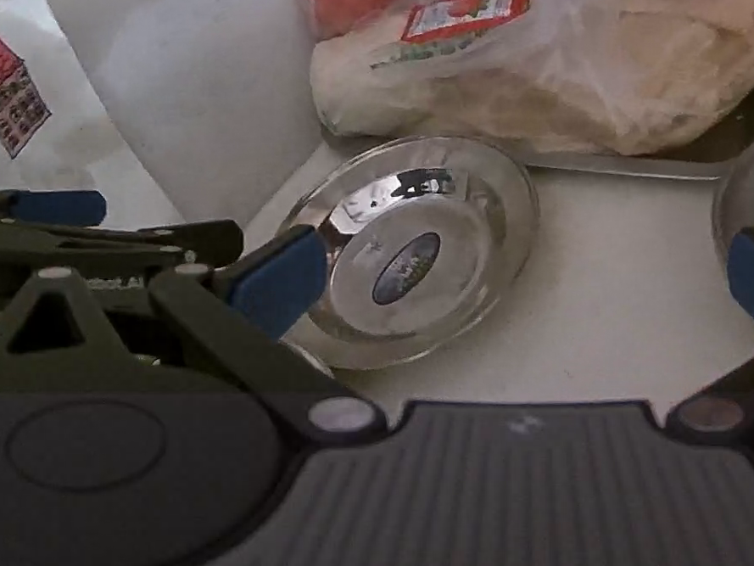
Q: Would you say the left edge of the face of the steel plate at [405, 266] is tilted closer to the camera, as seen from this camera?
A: no
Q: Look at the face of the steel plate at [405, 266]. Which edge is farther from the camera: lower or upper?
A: upper
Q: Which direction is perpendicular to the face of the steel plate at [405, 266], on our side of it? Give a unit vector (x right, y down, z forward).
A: x=-0.44, y=-0.56, z=-0.70
